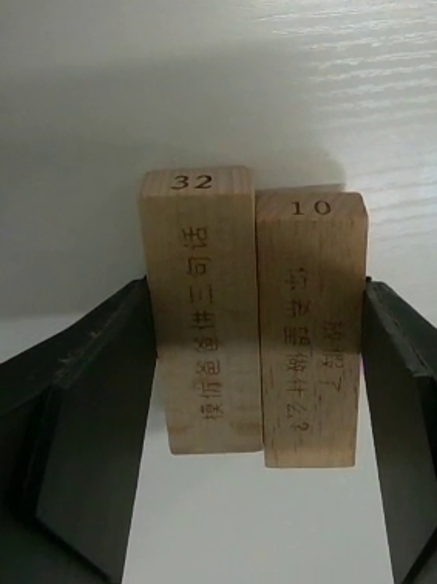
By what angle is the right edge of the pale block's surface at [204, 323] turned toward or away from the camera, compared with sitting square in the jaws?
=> away from the camera by 5°
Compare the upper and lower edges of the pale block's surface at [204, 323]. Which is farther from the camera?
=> the lower edge
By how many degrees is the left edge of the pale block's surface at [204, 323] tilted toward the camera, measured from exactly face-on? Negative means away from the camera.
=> -1
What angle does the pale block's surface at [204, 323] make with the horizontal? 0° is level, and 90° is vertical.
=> 4°
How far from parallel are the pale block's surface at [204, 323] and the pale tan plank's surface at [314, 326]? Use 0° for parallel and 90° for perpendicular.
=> 2°
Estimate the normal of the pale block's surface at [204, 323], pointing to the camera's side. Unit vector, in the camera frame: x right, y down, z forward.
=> (0.00, 0.55, -0.84)
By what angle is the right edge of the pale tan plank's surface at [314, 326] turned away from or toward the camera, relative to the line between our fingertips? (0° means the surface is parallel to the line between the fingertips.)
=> away from the camera by 3°
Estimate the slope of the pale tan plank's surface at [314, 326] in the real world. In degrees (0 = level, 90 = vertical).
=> 6°
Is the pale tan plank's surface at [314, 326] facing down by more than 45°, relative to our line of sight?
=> nope
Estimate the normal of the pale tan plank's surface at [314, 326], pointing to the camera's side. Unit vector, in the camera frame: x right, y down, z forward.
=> (-0.03, 0.55, -0.84)
